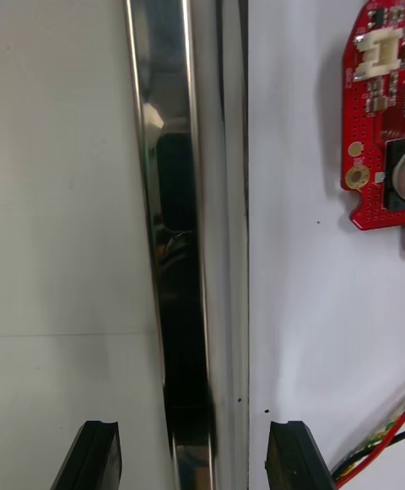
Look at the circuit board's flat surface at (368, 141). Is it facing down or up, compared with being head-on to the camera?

Down

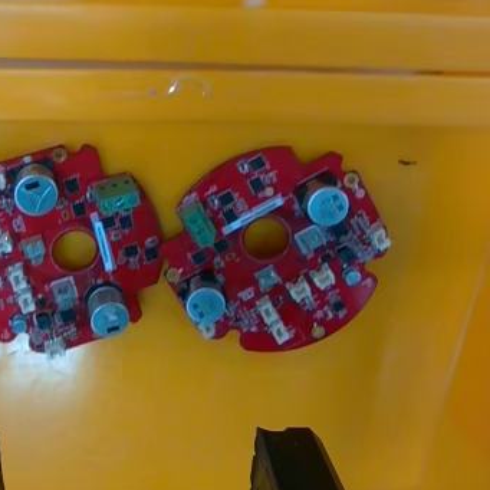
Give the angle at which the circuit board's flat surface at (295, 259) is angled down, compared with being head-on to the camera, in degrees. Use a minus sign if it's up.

23

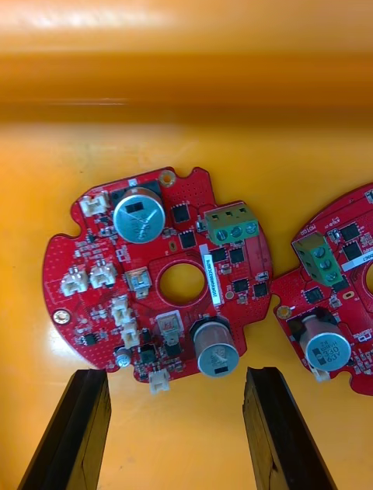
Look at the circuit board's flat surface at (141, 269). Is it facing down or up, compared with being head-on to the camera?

Down

